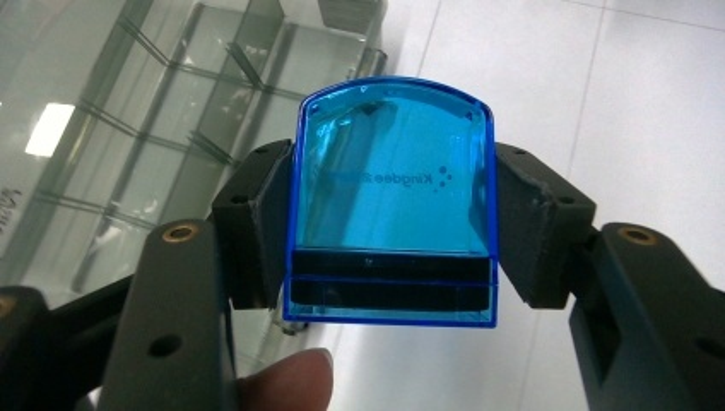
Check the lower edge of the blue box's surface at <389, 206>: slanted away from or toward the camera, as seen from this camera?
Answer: Toward the camera
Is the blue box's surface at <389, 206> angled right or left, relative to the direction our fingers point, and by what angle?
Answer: 0°
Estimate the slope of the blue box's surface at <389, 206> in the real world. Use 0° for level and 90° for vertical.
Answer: 5°
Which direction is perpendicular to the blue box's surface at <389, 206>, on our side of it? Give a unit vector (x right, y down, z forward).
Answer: x=0.01, y=-0.17, z=-0.99
